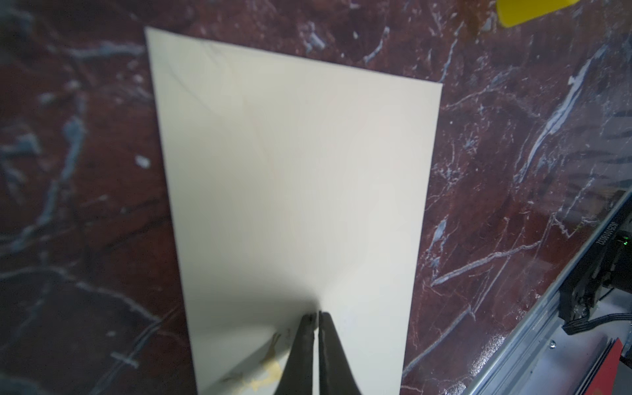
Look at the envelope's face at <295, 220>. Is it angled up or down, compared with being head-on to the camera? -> down
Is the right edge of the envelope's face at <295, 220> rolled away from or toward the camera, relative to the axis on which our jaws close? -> away from the camera
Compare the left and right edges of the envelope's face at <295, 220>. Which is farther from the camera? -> the right edge
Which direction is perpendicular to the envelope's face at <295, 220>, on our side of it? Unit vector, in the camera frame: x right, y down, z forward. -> x=0.44, y=0.23, z=-0.87
